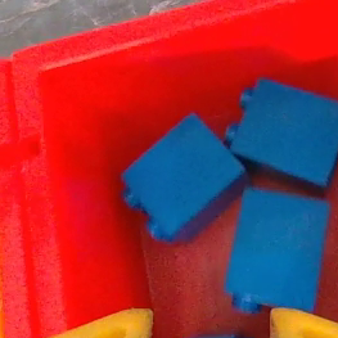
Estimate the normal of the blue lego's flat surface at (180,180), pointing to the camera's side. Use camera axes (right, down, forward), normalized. x=-0.29, y=-0.21, z=-0.93
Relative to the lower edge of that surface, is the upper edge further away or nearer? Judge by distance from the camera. further away
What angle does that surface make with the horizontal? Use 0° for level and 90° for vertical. 2 degrees
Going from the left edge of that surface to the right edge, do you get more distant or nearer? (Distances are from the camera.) nearer
